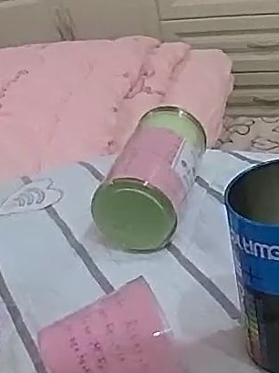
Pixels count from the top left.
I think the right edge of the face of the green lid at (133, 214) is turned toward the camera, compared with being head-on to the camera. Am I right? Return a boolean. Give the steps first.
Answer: Normal (right, down, forward): [-0.29, 0.46, -0.84]
Result: True
